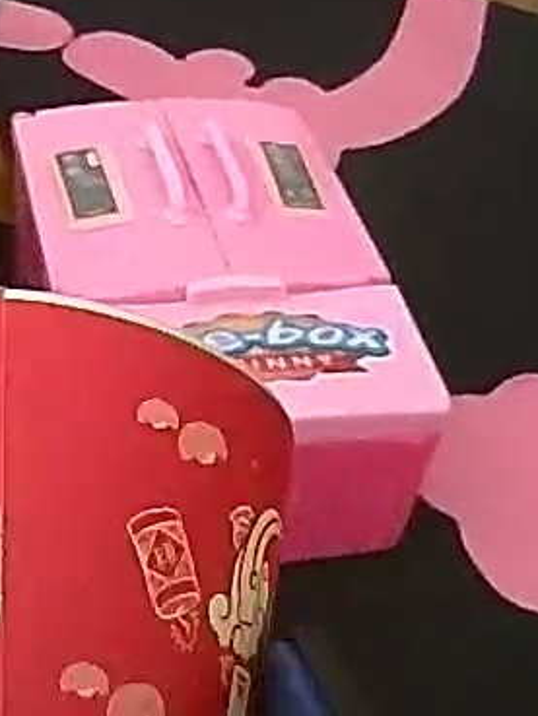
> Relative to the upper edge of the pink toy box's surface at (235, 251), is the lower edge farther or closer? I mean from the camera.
Closer
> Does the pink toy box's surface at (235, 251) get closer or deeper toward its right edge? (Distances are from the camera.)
Deeper
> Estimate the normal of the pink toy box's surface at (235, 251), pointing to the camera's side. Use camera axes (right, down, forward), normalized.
[0.17, -0.70, -0.70]
